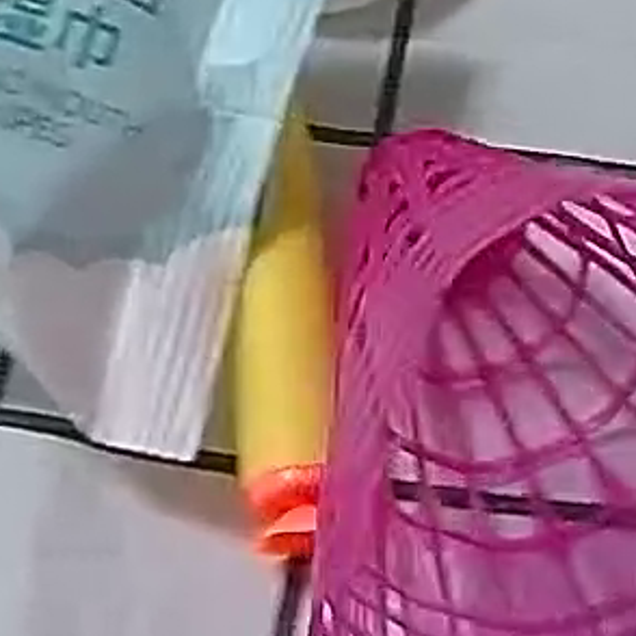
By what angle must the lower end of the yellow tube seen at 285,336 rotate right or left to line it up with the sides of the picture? turn it 3° right
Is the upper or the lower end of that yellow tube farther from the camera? upper
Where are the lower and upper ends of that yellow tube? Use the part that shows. 274,560 and 297,111
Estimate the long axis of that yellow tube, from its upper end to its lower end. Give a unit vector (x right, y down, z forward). (-0.04, 0.92, -0.38)
